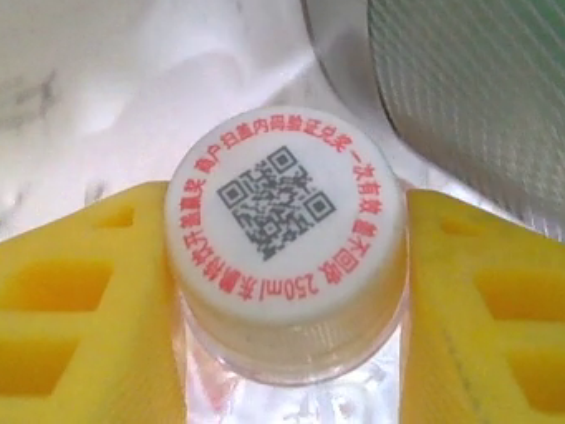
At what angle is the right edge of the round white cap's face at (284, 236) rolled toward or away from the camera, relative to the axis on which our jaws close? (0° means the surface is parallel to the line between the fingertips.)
2° away from the camera
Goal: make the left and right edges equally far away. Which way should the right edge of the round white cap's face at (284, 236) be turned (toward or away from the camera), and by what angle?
turn it 2° toward the camera
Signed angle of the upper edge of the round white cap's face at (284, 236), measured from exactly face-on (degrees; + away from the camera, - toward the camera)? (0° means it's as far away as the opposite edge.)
16
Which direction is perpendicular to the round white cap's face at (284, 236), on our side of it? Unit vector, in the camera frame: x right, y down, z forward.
(0.03, -0.31, -0.95)
